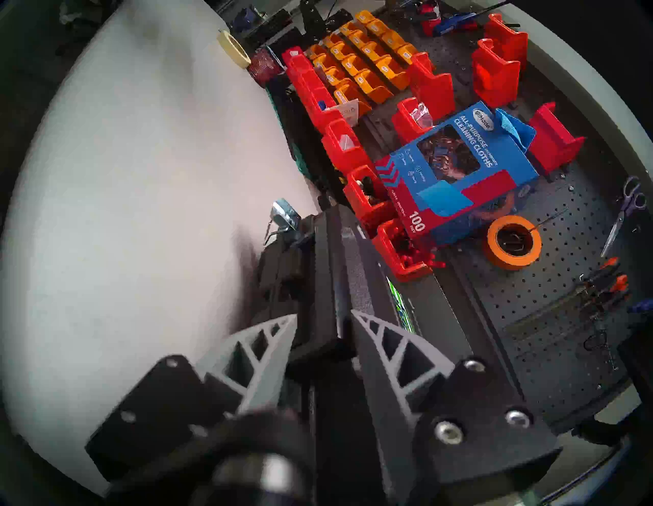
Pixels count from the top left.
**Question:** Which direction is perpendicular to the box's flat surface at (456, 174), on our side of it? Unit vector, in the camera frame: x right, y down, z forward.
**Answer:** [-0.49, -0.16, -0.86]

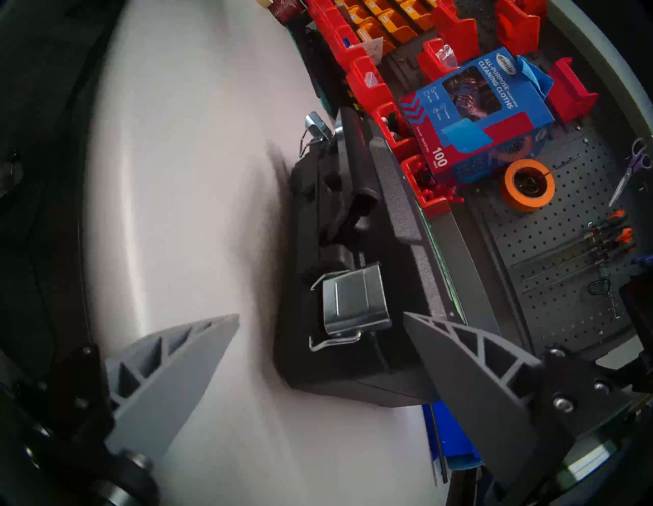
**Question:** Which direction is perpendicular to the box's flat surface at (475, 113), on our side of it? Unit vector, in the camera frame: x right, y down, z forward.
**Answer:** [-0.53, 0.00, -0.85]

